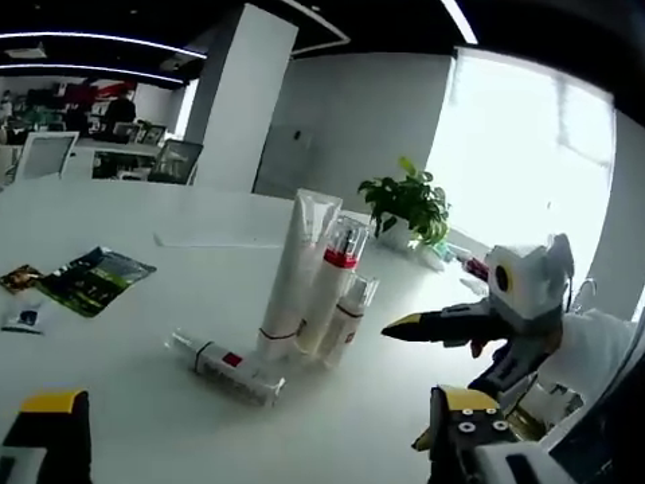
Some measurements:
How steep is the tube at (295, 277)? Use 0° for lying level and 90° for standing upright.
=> 87°
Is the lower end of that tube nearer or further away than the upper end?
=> Further away
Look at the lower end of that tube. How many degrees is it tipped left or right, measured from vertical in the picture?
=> Left by 16°
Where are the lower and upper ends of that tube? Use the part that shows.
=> (270, 361) and (319, 193)
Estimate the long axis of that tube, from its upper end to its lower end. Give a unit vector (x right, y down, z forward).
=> [-0.28, 0.93, 0.24]
